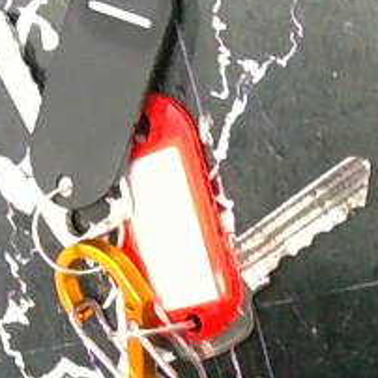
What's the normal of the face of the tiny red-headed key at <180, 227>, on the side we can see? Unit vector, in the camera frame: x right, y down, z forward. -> x=-0.34, y=0.08, z=-0.94
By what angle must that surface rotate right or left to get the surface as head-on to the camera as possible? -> turn it 20 deg right
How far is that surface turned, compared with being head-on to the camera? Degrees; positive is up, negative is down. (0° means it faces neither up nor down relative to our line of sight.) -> -8
